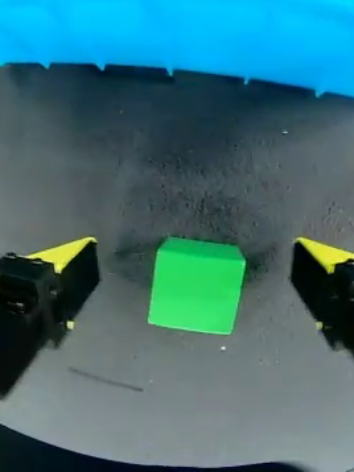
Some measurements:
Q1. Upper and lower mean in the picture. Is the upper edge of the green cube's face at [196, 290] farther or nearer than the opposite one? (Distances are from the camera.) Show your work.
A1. Normal (right, down, forward): (-0.05, 0.13, -0.99)
Result: nearer

